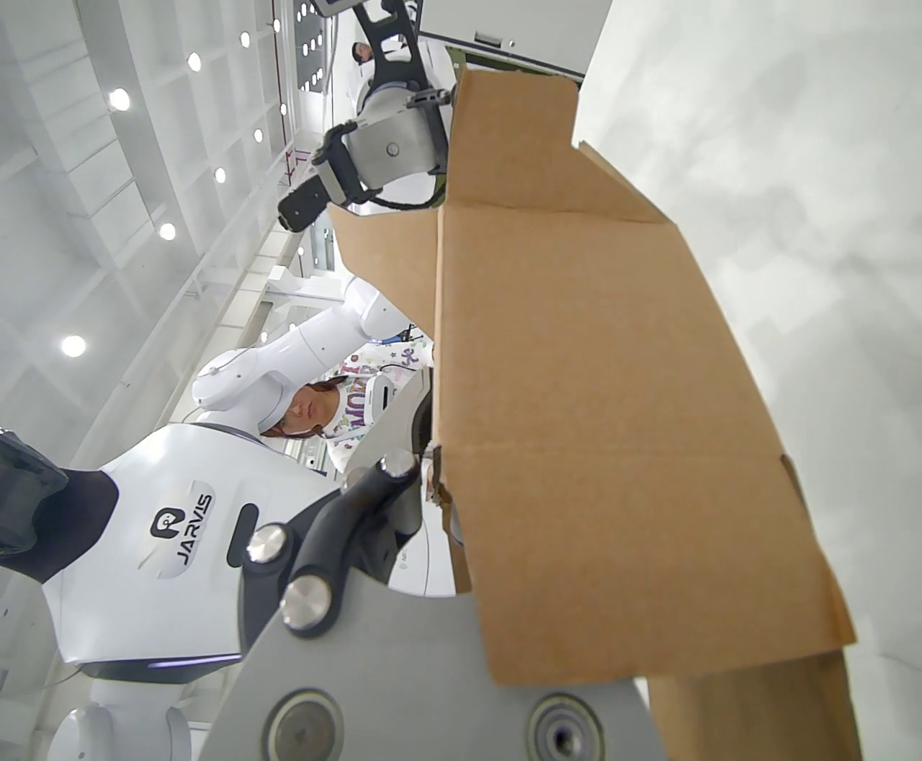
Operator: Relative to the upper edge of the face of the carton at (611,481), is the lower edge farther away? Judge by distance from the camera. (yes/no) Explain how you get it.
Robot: Normal (right, down, forward): [0.10, -0.50, -0.86]
Result: no
